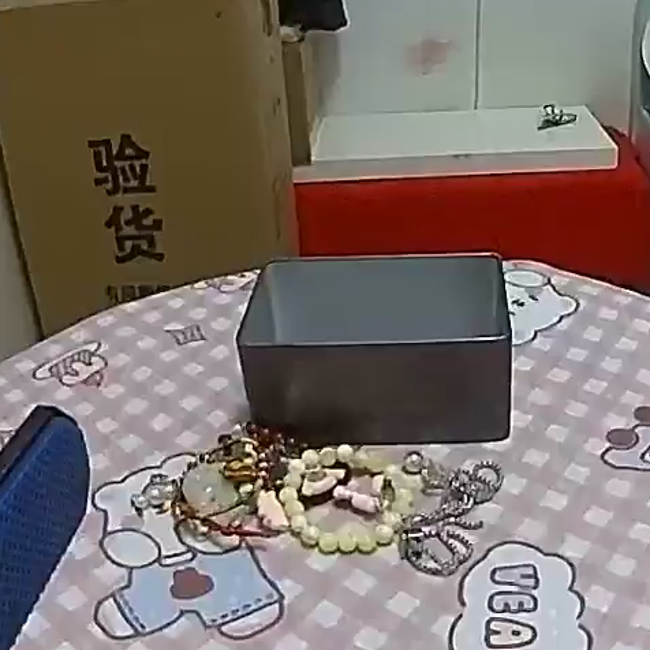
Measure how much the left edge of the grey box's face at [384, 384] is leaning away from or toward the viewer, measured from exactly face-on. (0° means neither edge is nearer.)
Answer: 3 deg away.
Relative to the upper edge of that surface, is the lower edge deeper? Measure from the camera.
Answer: Yes.
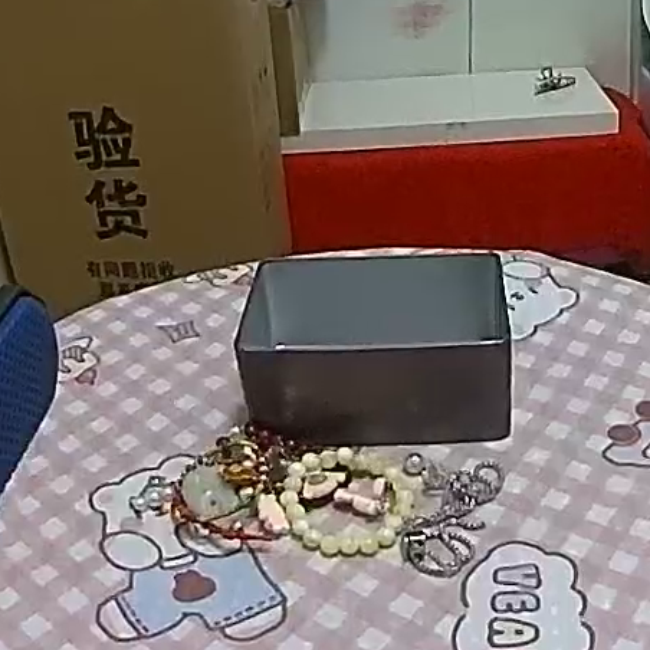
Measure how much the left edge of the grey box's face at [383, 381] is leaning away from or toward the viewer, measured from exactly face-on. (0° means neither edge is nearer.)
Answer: 2 deg away.
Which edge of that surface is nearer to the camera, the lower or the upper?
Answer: Upper.
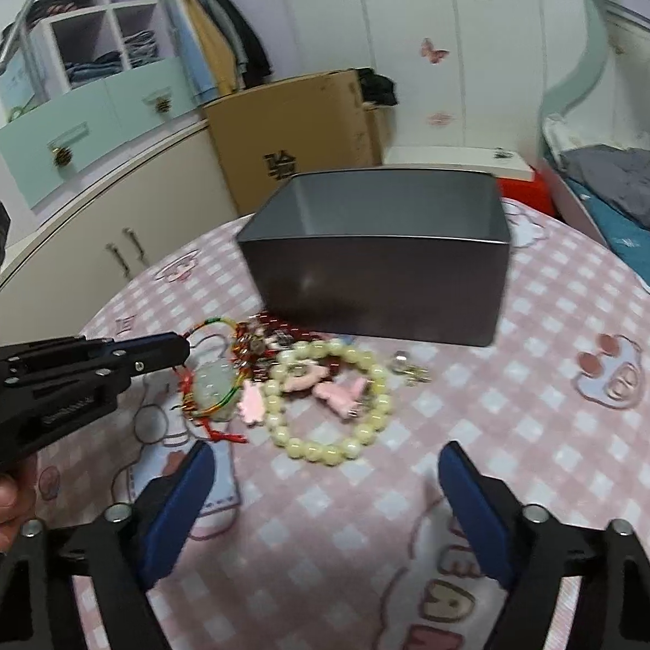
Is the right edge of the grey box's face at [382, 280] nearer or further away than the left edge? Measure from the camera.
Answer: Nearer.
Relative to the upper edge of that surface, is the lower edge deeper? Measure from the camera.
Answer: Yes.
